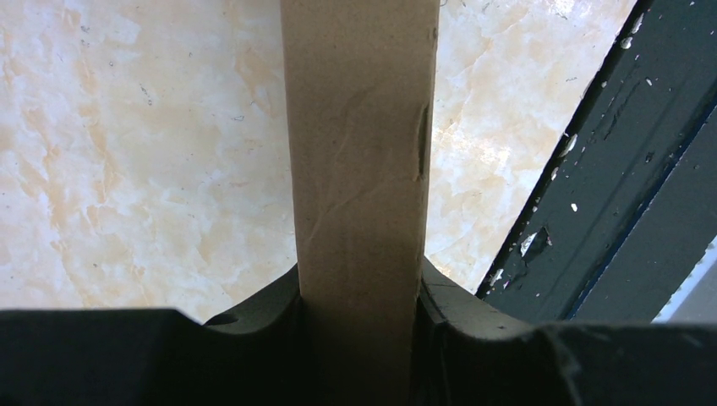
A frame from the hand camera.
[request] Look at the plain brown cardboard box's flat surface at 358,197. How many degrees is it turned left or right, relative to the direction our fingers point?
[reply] 4° left
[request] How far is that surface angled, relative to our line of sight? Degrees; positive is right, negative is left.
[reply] -4
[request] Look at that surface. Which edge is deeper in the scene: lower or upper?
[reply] lower
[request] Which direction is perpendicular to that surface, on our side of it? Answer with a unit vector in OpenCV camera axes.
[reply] (-0.07, 0.34, -0.94)
